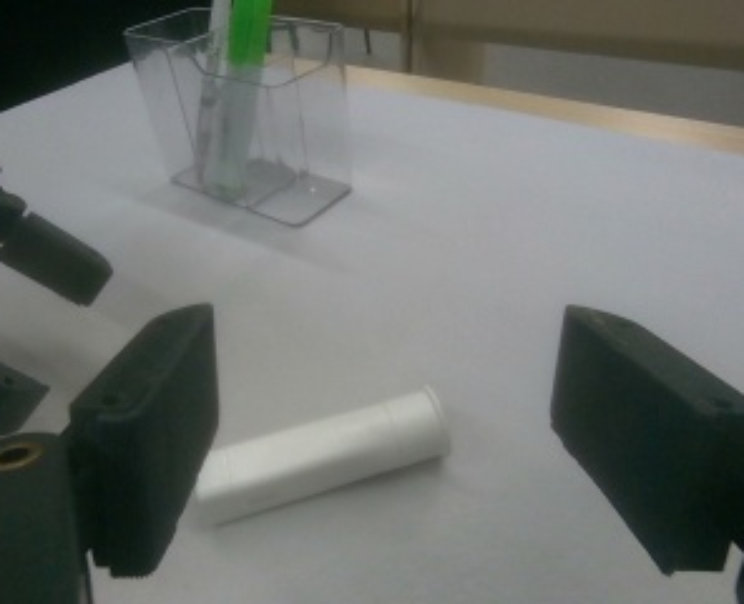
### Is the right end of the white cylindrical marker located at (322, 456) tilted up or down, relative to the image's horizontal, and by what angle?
up by 18 degrees

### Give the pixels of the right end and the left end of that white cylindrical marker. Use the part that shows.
(444, 417) and (194, 497)

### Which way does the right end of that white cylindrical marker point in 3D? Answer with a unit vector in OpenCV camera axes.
x=0.94, y=-0.27, z=0.19

